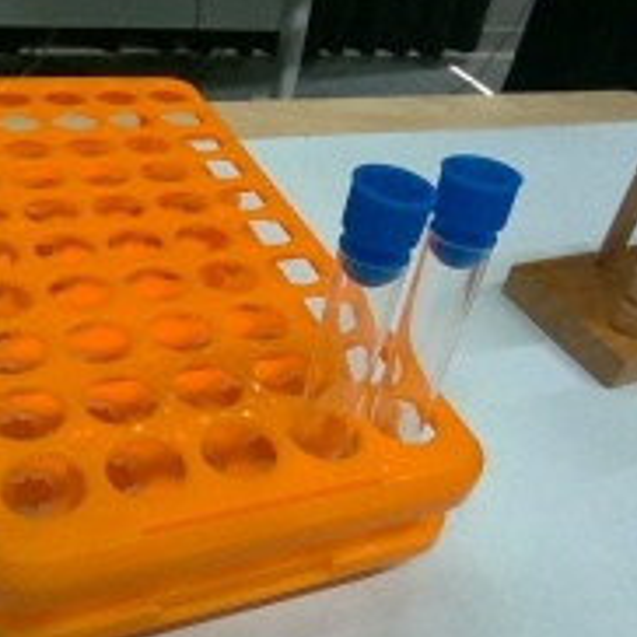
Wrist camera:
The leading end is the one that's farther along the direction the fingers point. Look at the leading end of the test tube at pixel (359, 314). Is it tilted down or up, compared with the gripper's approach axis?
Down.
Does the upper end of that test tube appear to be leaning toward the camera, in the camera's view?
Yes.
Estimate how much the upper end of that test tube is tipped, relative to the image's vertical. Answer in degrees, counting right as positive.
13
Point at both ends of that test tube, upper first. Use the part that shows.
(394, 167) and (324, 457)
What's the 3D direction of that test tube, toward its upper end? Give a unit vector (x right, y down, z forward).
[0.14, -0.75, -0.64]
